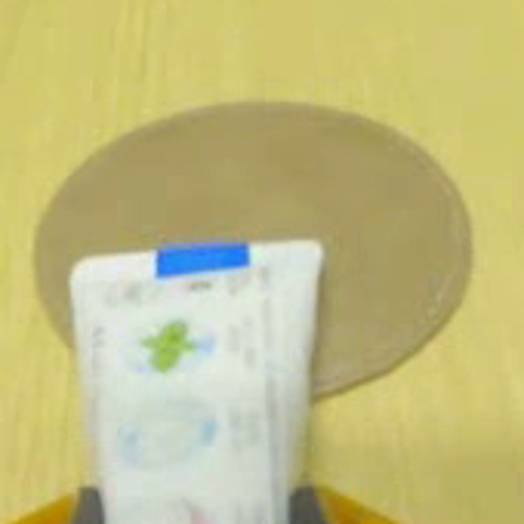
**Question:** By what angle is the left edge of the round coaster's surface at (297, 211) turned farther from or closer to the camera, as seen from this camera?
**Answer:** Farther by 2°

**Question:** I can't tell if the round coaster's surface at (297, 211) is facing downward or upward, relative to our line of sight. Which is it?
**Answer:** Up

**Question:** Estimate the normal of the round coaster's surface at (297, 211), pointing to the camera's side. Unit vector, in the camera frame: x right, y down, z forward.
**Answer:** x=-0.05, y=-0.64, z=-0.77

